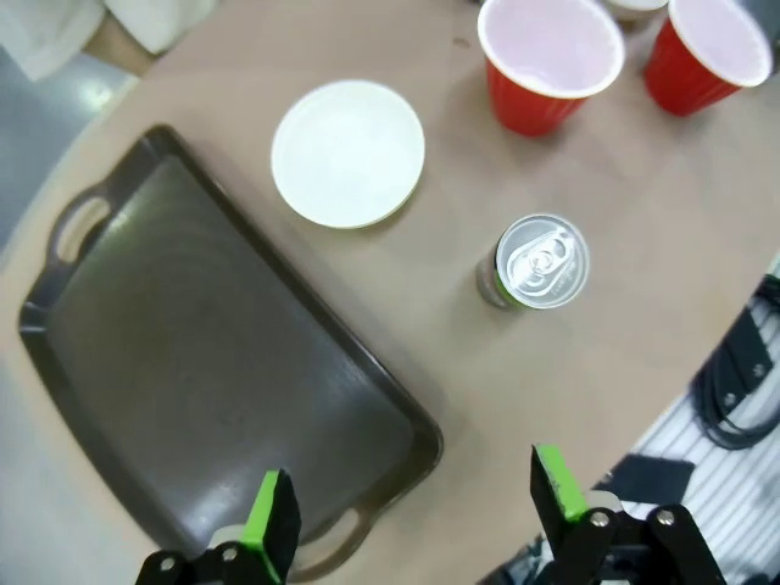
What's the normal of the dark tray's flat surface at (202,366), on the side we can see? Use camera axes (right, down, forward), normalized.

(-0.10, -0.04, -0.99)

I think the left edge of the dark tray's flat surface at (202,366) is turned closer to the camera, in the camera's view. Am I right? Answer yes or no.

No

